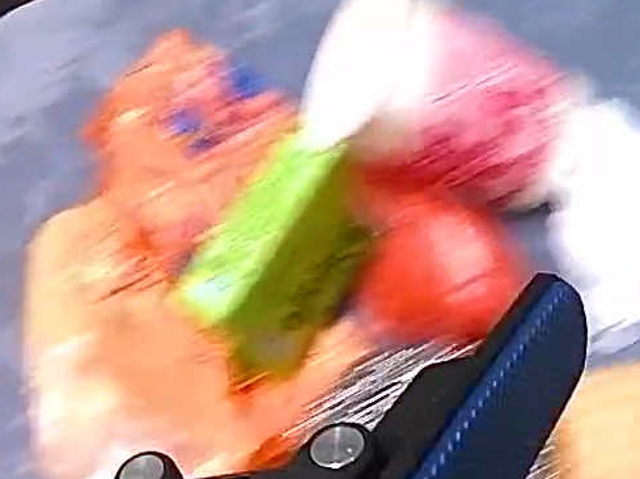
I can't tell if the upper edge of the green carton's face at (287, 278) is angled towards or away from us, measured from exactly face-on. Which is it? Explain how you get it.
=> Normal (right, down, forward): [0.67, 0.19, -0.72]
Result: towards
